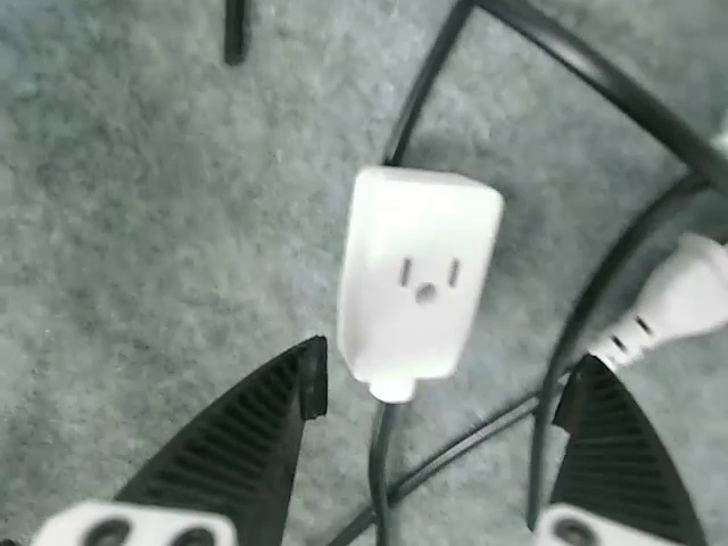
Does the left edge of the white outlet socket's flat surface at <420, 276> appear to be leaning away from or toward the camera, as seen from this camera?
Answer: toward
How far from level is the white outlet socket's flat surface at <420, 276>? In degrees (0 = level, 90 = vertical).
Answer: 11 degrees
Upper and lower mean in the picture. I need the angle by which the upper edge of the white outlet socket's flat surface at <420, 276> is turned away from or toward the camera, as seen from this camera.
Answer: 23 degrees toward
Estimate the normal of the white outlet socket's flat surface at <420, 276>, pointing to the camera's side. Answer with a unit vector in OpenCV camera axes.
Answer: (0.13, 0.37, -0.92)
